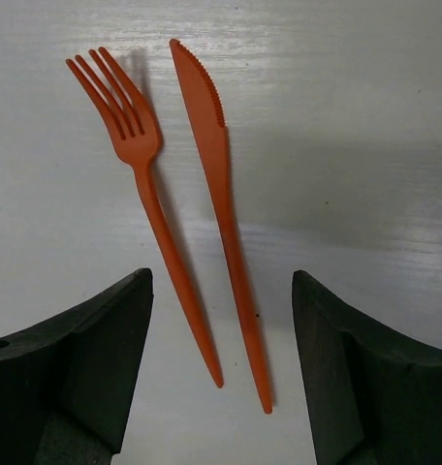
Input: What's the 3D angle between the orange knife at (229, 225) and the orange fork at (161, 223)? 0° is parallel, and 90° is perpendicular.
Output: 4°.
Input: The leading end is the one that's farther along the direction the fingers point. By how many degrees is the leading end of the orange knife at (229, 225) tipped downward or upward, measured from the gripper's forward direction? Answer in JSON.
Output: {"direction": "up", "degrees": 61}
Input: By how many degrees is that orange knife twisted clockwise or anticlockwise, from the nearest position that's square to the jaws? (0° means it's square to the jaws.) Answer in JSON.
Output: {"direction": "anticlockwise", "degrees": 12}
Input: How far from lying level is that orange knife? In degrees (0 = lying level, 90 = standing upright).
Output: 0°.
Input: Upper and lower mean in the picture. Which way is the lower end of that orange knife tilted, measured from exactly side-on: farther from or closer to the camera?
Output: Farther.
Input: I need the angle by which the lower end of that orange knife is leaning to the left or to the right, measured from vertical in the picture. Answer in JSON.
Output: {"direction": "right", "degrees": 12}
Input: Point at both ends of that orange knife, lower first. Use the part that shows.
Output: (268, 413) and (188, 35)
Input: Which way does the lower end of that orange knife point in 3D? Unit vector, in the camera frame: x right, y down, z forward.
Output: (0.20, 0.91, 0.35)
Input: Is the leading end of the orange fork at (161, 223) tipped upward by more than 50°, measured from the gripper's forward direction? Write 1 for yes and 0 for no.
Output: 1
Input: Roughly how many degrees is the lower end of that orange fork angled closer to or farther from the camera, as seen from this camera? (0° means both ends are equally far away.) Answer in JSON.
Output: {"direction": "farther", "degrees": 19}
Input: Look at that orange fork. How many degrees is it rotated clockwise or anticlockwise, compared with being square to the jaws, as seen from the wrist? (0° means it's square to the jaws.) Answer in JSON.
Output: {"direction": "anticlockwise", "degrees": 17}
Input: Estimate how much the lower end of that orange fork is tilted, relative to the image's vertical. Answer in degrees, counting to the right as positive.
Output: 19
